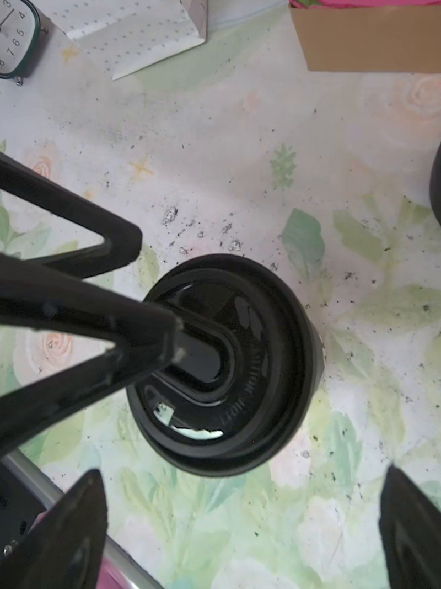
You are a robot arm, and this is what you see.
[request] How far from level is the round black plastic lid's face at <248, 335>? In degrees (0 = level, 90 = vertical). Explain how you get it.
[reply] Normal (right, down, forward): (-0.38, -0.21, -0.90)
Up: (-0.43, -0.13, -0.89)
Result: 6 degrees
